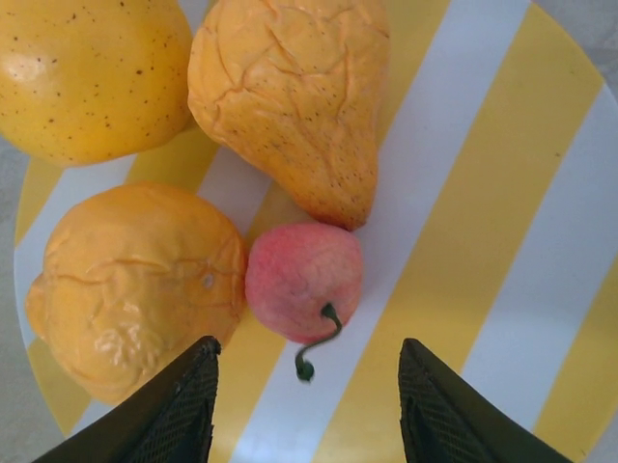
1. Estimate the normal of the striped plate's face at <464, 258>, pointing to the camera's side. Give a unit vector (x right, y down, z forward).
[-0.17, -0.10, -0.98]
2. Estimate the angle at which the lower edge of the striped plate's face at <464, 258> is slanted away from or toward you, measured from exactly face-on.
2° toward
